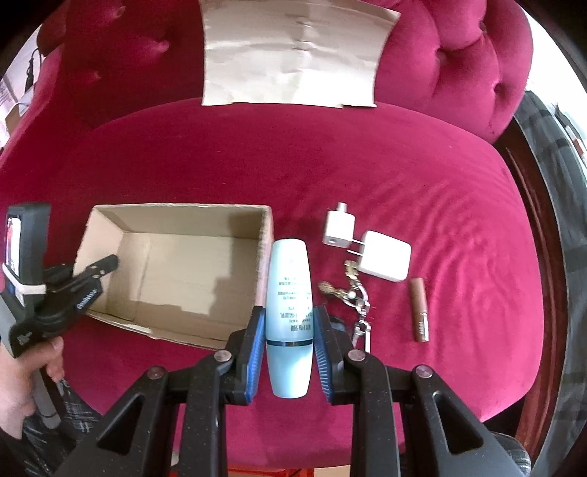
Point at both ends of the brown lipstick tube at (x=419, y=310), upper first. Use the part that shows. (x=415, y=278) and (x=421, y=342)
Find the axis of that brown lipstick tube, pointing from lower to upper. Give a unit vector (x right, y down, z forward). x=-0.05, y=-0.94, z=0.35
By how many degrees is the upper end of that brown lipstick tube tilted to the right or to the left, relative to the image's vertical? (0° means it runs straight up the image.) Left by 5 degrees
